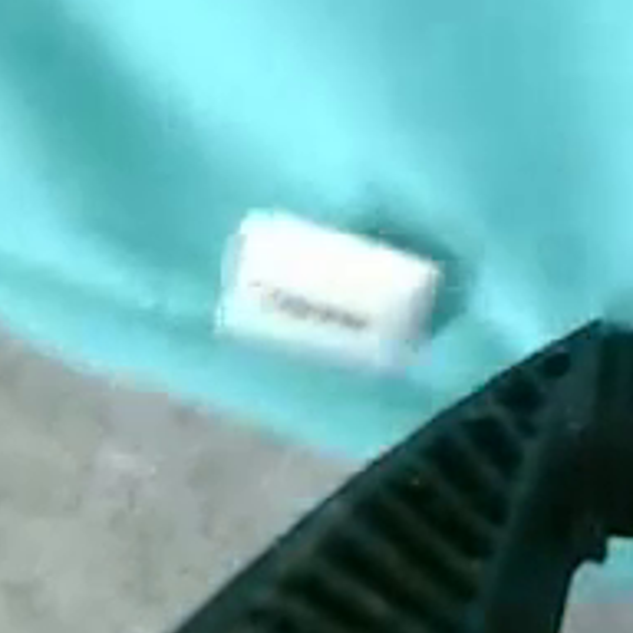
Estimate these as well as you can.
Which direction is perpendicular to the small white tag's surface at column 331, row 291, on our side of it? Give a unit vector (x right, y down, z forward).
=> x=-0.42, y=0.60, z=-0.68
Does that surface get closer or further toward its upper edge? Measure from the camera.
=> closer
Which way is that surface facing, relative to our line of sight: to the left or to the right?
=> left
